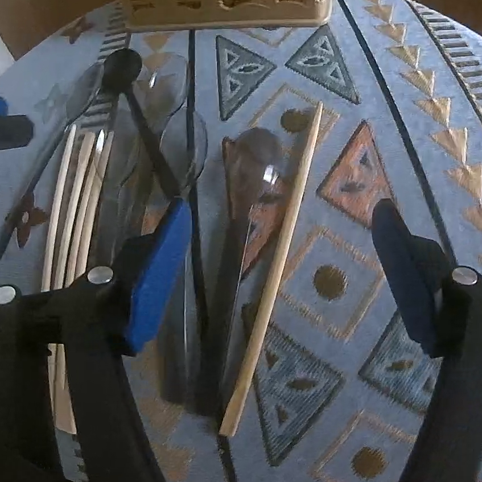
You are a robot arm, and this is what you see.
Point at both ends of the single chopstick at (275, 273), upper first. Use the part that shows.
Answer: (320, 102) and (226, 437)
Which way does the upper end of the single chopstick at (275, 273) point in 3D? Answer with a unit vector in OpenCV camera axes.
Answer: (0.30, -0.93, 0.24)
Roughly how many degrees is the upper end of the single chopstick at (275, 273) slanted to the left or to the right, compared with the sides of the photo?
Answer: right by 16°
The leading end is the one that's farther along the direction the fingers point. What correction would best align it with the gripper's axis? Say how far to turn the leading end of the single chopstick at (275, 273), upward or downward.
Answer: turn it down by 40°
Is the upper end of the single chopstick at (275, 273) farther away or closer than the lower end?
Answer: farther away
